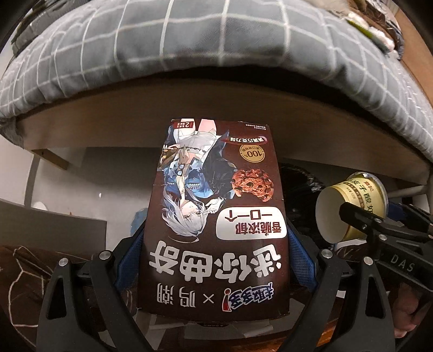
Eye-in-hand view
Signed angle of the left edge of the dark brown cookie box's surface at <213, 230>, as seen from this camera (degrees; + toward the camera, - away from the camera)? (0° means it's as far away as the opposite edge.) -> 1
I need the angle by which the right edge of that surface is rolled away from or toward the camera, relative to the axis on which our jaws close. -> away from the camera by 1°
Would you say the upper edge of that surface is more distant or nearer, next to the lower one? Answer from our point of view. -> more distant
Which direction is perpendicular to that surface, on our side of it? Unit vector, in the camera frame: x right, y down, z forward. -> (0.03, -0.50, -0.86)
